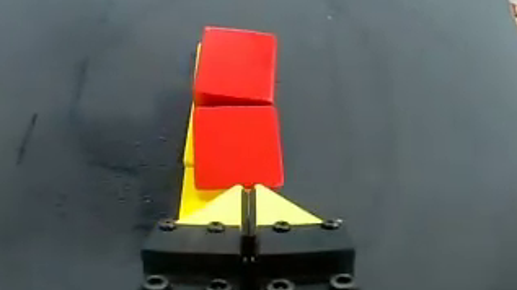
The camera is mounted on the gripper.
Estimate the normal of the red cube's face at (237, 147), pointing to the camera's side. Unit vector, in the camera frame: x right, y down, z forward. (0.01, -0.26, -0.96)
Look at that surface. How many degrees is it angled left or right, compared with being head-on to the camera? 3° left
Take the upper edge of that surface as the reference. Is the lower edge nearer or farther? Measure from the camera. nearer
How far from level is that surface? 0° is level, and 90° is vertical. 7°
